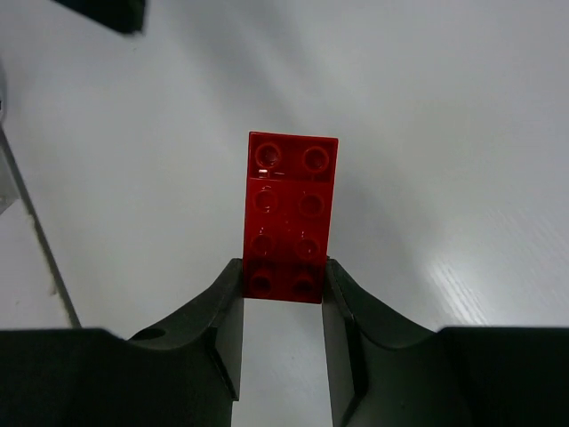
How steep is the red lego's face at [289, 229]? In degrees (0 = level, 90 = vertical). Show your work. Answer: Normal (right, down, forward): (-0.05, 0.14, -0.99)
Up: (-0.32, -0.10, -0.94)
Result: 21 degrees
